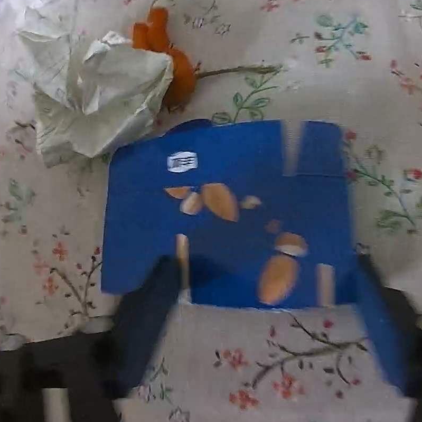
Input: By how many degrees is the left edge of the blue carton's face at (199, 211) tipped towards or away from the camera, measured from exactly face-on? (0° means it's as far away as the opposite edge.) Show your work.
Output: Normal (right, down, forward): x=-0.39, y=-0.20, z=-0.90
Result: 25 degrees away
